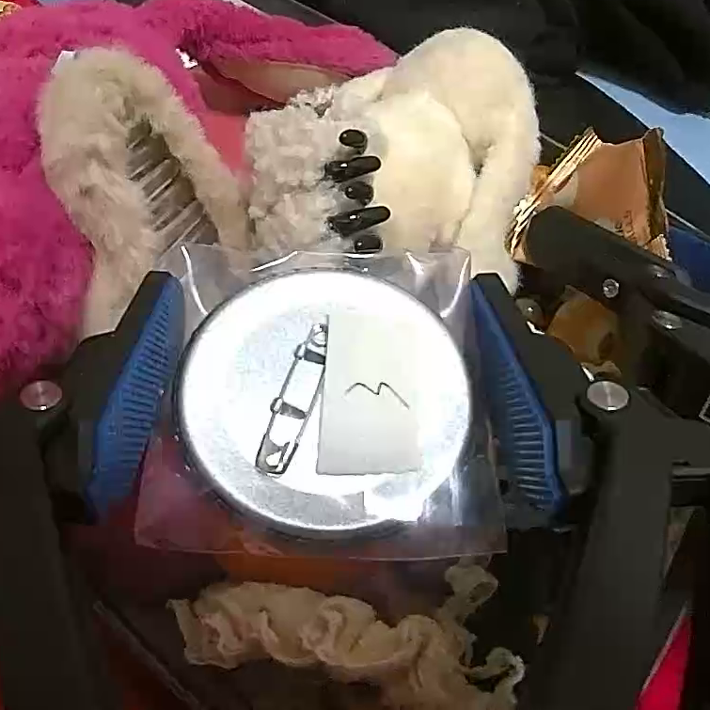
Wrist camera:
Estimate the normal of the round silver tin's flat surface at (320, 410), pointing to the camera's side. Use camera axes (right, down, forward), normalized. x=0.09, y=-0.41, z=-0.91
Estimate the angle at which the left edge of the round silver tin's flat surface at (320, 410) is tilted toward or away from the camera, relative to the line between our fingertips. 2° toward.
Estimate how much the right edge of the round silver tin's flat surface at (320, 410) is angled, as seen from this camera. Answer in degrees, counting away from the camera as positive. 3
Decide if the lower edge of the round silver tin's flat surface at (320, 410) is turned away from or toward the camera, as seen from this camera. Toward.
